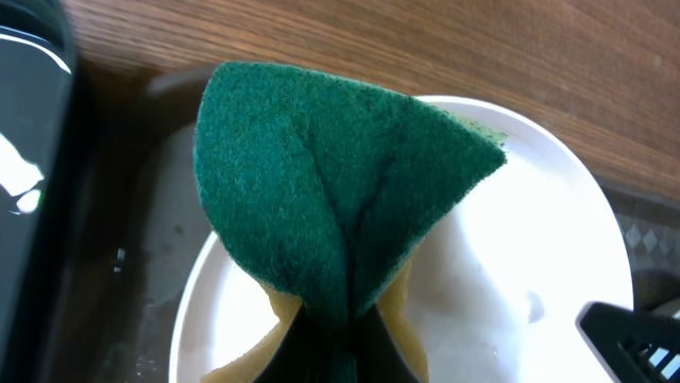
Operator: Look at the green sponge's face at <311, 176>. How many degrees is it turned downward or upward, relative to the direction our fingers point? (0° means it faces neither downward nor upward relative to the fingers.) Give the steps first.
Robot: Normal (right, down, forward): (-0.06, 0.03, -1.00)
Fingers: (0.00, -0.44, 0.90)
Result: 24 degrees up
